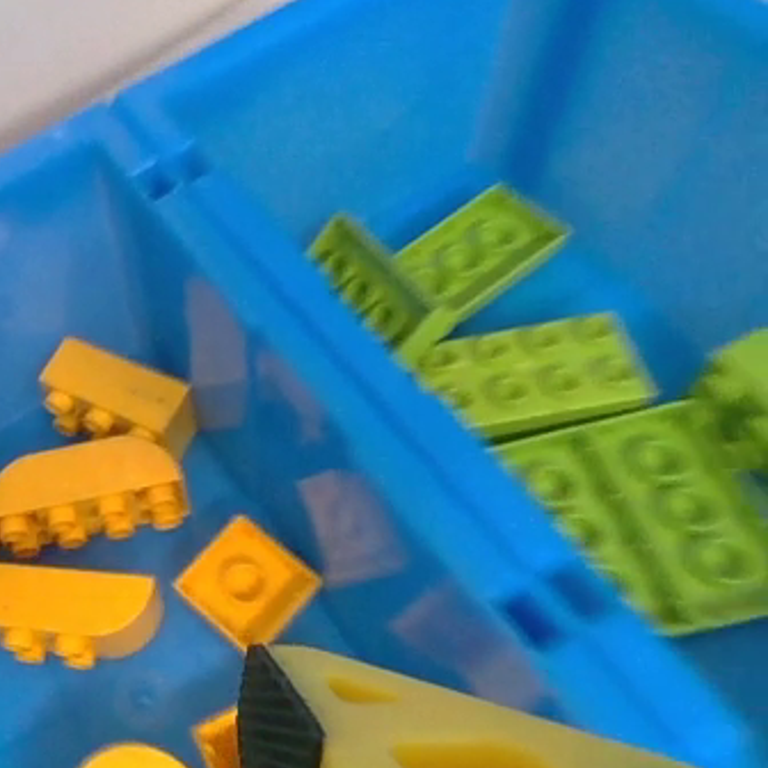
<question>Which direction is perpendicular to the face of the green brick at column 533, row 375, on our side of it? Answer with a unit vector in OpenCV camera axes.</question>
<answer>[0.12, -0.46, -0.88]</answer>
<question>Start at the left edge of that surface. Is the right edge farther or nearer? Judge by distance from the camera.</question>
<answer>Farther</answer>
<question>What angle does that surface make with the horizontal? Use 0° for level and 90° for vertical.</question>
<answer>1°</answer>
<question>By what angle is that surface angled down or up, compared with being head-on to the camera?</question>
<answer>29° up</answer>
